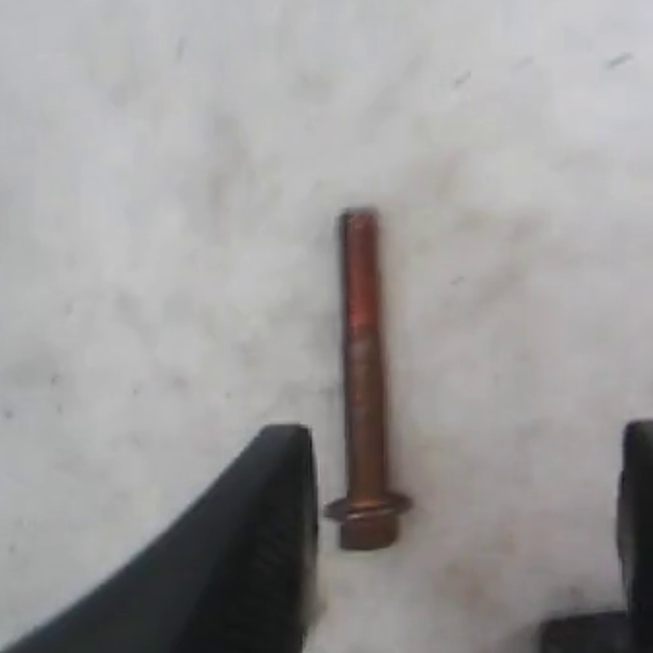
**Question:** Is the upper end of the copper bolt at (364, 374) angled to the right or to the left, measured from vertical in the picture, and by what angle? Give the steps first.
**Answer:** Ends: upper (360, 210); lower (369, 549)
Result: To the left by 2 degrees

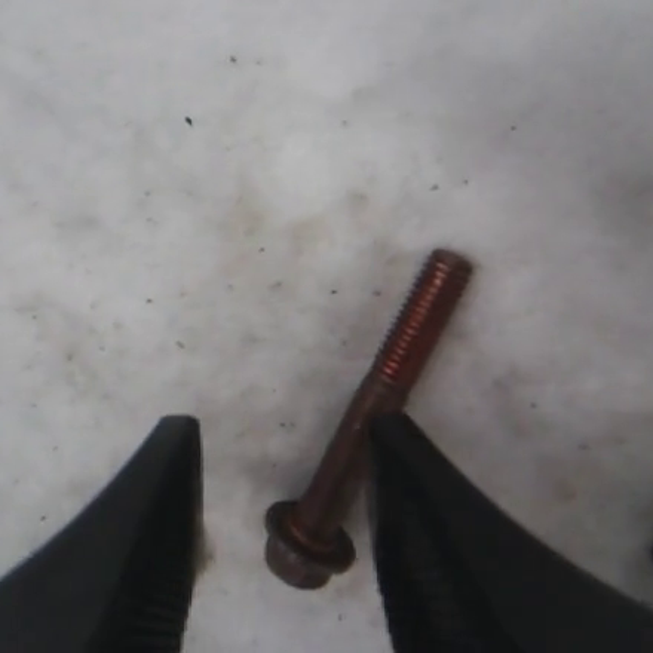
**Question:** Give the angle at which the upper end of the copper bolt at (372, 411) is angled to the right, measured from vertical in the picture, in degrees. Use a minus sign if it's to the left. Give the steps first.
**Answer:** Ends: upper (456, 253); lower (283, 581)
Result: 28

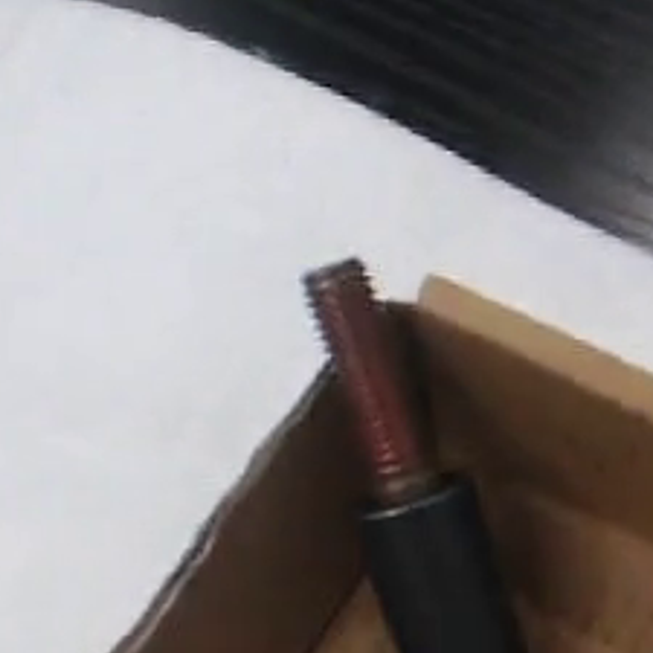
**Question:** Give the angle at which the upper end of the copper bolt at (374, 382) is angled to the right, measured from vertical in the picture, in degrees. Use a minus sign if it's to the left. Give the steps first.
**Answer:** Ends: upper (335, 263); lower (412, 498)
Result: -18

